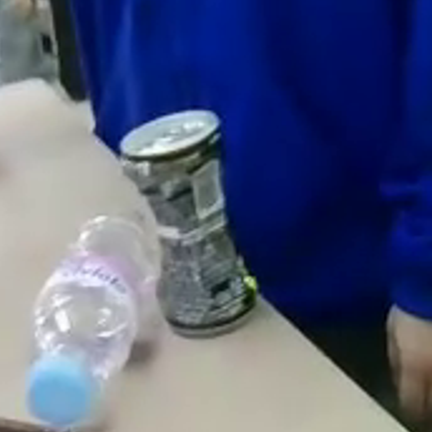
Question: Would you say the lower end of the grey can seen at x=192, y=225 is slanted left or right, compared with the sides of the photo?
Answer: Right

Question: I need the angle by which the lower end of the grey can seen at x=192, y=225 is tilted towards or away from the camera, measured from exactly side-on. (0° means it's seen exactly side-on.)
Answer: Away by 27°

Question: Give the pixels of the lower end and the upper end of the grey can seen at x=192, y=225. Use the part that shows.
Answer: x=216, y=334 and x=171, y=115

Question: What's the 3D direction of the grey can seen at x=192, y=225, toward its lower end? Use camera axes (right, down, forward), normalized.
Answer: x=0.18, y=0.88, z=0.45

